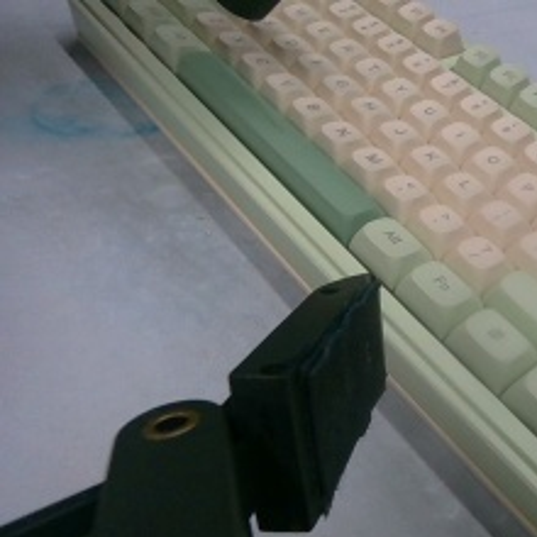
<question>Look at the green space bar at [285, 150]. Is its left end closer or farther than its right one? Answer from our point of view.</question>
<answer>Farther.</answer>
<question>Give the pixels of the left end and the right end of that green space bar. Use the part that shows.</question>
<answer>[187, 54] and [366, 230]</answer>
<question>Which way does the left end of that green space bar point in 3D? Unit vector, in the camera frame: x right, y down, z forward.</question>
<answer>(-0.48, -0.60, 0.64)</answer>
